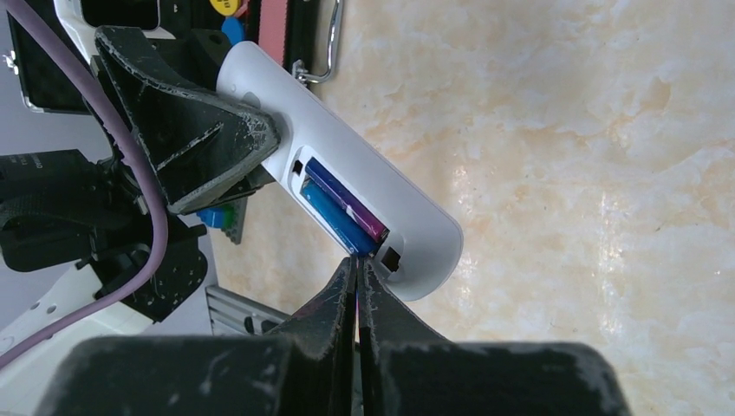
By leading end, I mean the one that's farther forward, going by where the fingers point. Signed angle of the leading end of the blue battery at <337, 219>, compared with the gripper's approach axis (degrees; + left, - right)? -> 43
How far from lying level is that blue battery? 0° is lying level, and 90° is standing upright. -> 4 deg.
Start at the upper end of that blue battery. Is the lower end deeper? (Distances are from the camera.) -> No.
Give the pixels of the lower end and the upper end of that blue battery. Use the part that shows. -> <371, 255> and <303, 183>
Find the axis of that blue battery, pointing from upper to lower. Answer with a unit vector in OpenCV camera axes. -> (0.67, 0.67, -0.33)
